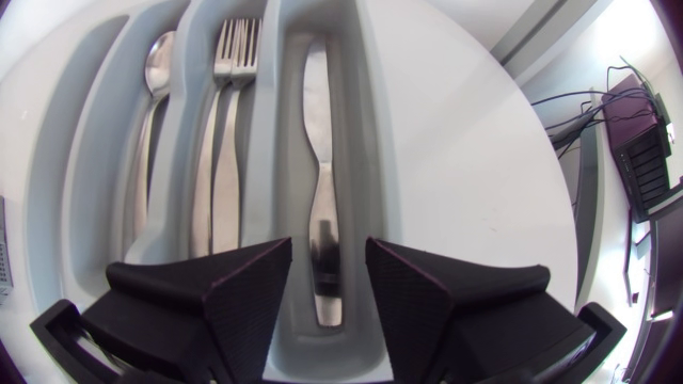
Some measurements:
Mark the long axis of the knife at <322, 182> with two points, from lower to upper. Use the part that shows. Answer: <330, 326> and <315, 37>
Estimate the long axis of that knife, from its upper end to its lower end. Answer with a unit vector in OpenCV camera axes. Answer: (0.07, 0.98, -0.18)
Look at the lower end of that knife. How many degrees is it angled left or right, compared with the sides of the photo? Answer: 3 deg right
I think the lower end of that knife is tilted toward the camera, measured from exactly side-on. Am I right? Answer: yes
